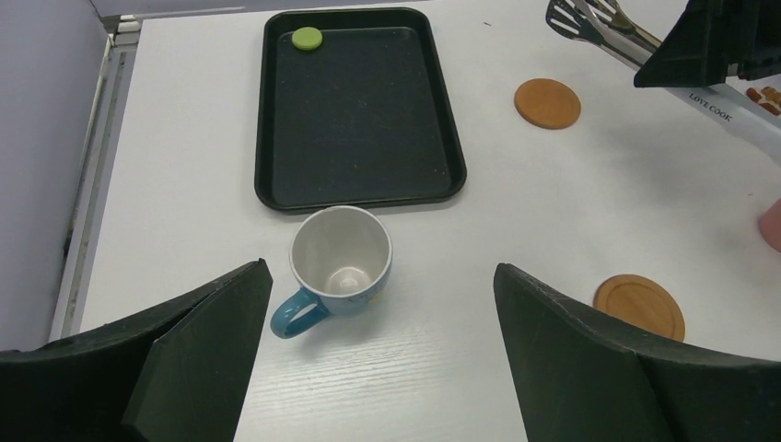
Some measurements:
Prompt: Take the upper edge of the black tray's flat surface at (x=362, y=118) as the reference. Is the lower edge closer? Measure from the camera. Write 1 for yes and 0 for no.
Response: 1

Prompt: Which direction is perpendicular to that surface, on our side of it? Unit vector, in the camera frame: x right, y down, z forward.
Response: x=0.03, y=-0.47, z=-0.88

